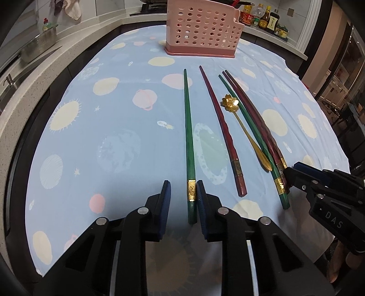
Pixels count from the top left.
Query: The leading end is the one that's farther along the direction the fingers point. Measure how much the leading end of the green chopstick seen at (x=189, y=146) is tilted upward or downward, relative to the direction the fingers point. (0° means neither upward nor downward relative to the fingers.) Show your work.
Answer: Ends: upper (x=184, y=69); lower (x=193, y=224)
Axis, lower to upper (right, down, forward): [-0.02, -0.86, 0.50]
Fingers: [-0.01, -0.27, 0.96]
Result: 44 degrees up
